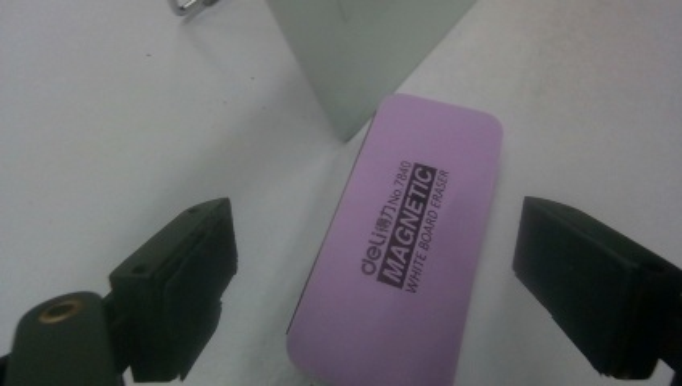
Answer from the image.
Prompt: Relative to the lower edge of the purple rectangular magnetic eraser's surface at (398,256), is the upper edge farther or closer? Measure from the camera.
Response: farther

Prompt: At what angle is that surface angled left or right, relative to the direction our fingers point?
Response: 3° left

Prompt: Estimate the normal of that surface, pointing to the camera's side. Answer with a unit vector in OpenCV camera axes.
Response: [-0.04, -0.43, -0.90]

